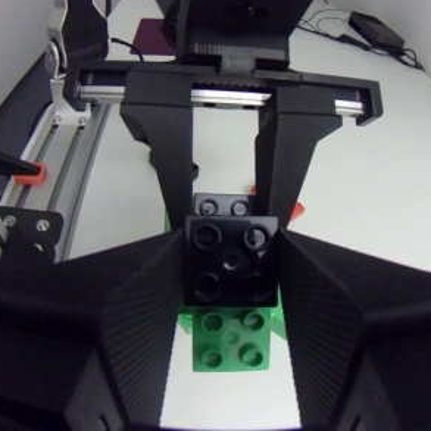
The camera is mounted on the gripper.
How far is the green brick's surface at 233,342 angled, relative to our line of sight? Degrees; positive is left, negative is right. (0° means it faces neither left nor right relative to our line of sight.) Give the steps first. Normal (right, down, forward): (0.01, 0.01, -1.00)
Result: -4
